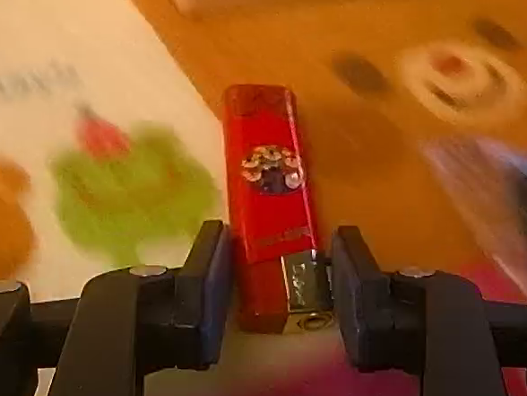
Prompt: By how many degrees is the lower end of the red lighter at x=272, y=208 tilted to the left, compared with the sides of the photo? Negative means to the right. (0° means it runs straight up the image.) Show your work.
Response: Ends: lower x=288, y=333; upper x=255, y=82
Result: -7

